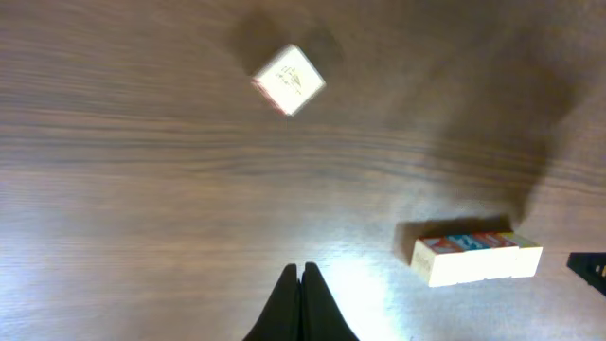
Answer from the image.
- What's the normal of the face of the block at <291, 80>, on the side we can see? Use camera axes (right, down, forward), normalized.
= x=0.26, y=0.26, z=-0.93
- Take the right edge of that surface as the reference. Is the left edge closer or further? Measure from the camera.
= closer
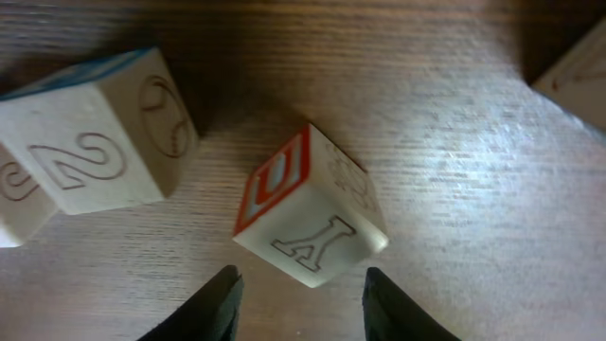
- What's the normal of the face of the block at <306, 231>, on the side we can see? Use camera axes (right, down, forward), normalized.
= x=-0.04, y=0.53, z=-0.85
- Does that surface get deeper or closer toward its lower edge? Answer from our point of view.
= deeper
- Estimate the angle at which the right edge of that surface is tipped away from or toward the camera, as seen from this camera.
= toward the camera by 3 degrees
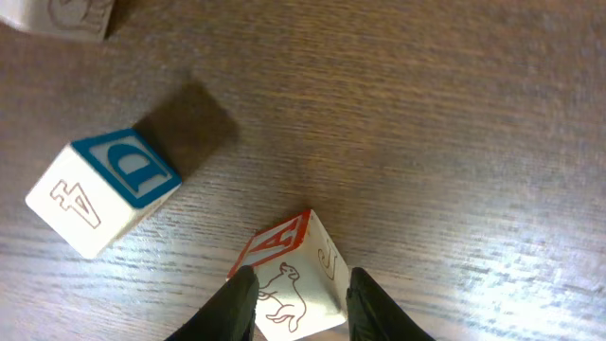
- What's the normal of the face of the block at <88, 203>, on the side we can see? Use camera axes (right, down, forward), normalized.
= x=-0.12, y=0.30, z=-0.95
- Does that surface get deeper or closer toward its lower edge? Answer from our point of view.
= deeper
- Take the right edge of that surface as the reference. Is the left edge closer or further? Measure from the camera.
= further
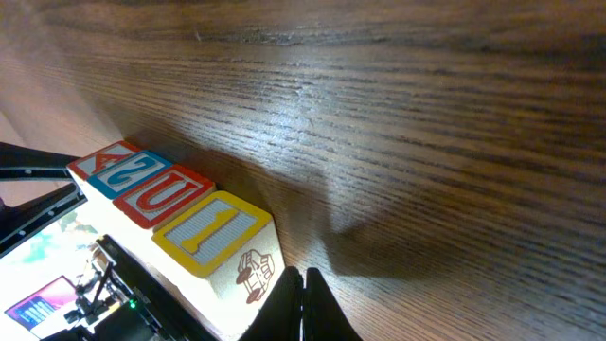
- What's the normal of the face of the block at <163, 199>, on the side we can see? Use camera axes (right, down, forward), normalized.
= x=-0.11, y=-0.84, z=-0.54
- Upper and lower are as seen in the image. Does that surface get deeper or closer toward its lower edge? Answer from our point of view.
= closer
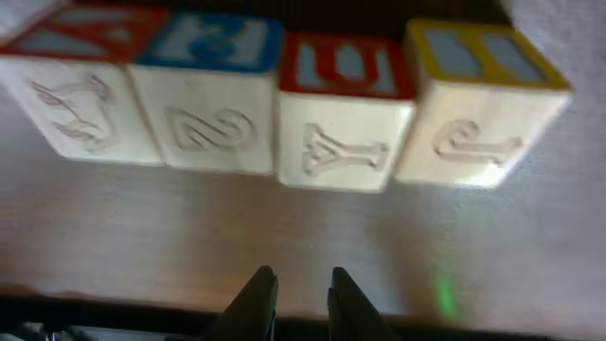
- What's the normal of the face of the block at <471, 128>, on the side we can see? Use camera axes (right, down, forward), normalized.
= x=-0.04, y=0.74, z=-0.68
